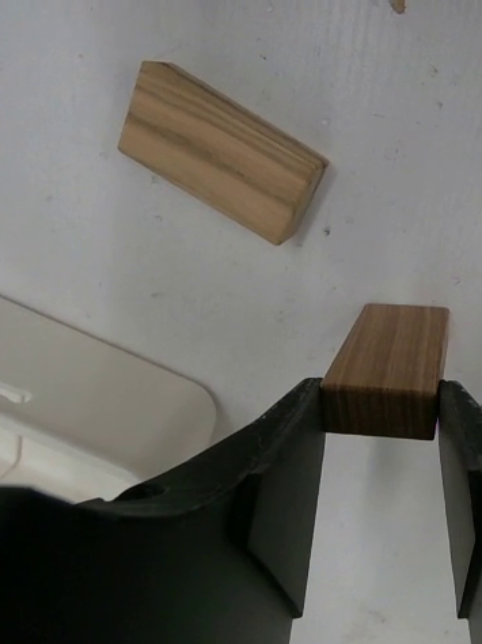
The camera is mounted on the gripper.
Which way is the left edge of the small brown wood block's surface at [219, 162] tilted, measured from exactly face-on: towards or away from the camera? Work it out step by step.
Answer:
Normal (right, down, forward): [-0.41, 0.36, -0.84]
Result: away
